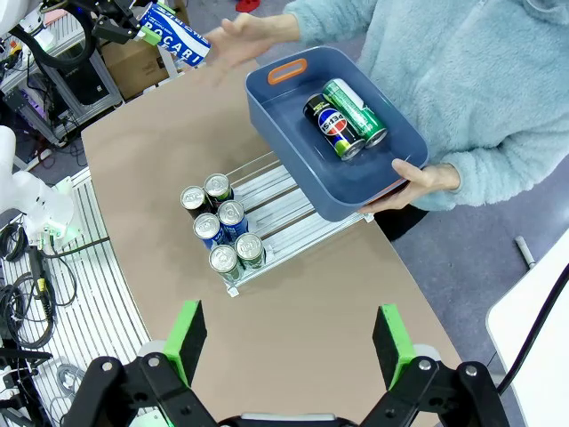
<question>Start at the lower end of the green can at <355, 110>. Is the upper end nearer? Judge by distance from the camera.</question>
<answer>no</answer>
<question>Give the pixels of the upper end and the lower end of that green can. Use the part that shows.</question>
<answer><327, 82> and <381, 140></answer>
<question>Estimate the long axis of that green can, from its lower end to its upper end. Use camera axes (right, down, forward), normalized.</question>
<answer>[-0.59, -0.78, 0.21]</answer>
